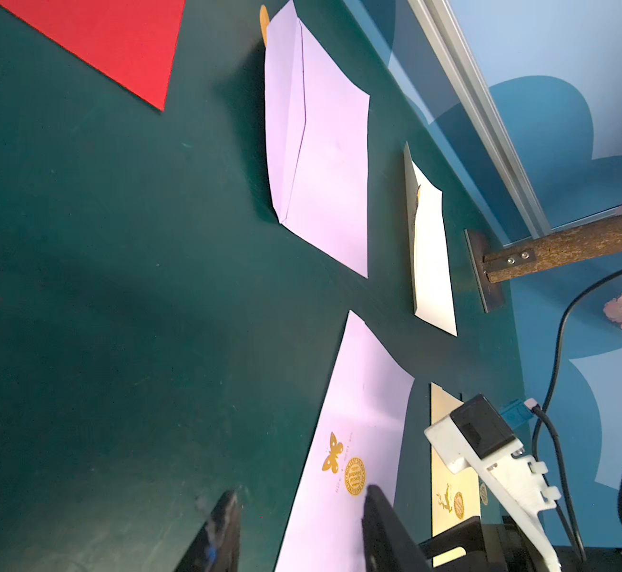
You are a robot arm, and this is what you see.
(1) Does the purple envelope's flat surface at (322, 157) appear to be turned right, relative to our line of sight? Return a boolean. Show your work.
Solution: Normal (right, down, forward): [0.73, -0.23, -0.64]
Result: True
